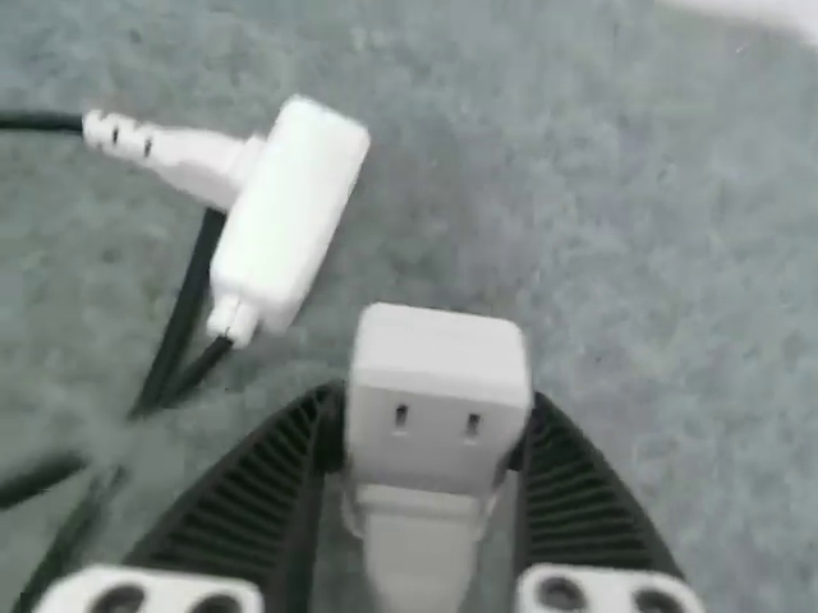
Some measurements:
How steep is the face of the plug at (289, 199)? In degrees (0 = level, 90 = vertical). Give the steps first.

Normal (right, down, forward): [0.37, -0.27, -0.89]
Up: [0.37, -0.34, -0.86]
Result: 5°

